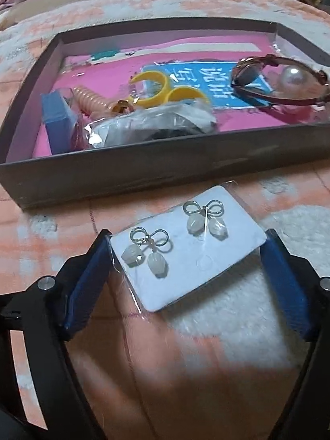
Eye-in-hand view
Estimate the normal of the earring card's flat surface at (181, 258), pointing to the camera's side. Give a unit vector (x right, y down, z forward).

(-0.03, -0.44, -0.90)

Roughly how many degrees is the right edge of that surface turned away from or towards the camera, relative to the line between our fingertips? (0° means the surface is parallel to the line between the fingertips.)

2° away from the camera.

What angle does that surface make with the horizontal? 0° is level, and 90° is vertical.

1°.

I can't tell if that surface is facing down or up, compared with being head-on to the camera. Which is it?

Up.

